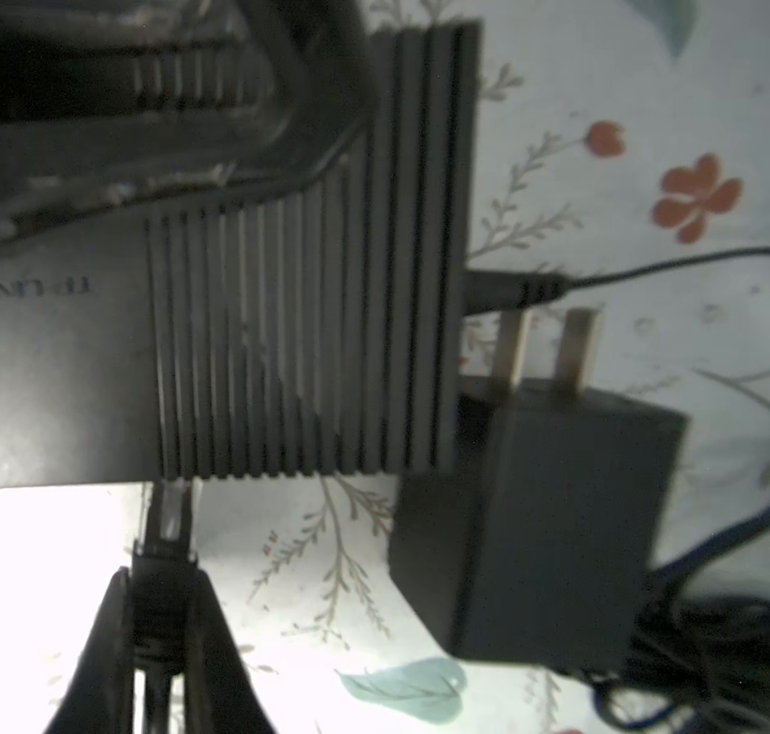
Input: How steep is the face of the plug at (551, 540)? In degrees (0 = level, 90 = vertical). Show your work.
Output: Normal (right, down, forward): (0.43, 0.22, -0.87)
Up: (0.44, 0.21, -0.87)
Result: 1 degree.
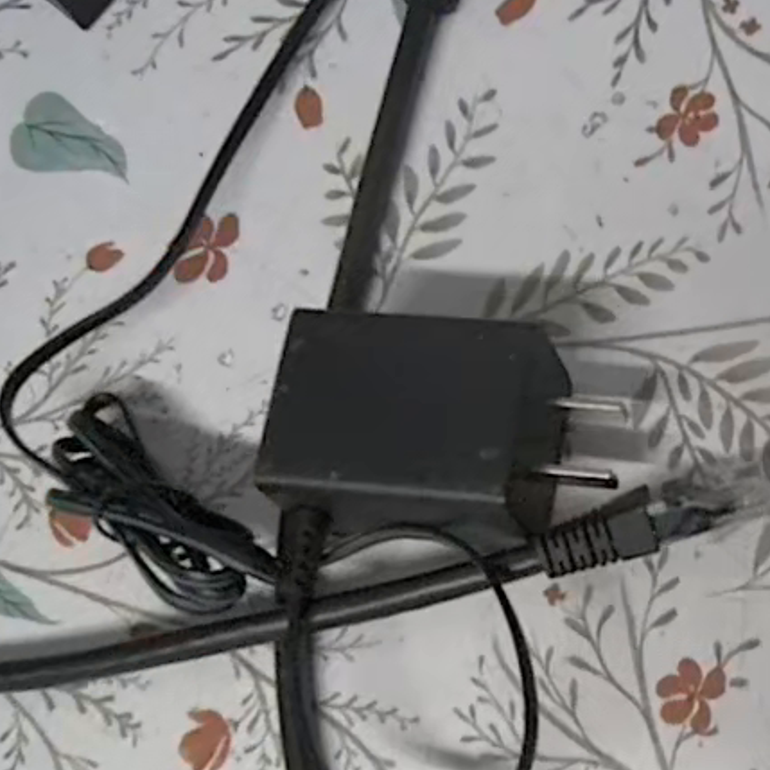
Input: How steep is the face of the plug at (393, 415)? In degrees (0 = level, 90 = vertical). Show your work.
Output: Normal (right, down, forward): (-0.39, -0.36, -0.85)
Up: (-0.39, -0.37, -0.84)
Result: 1 degree.
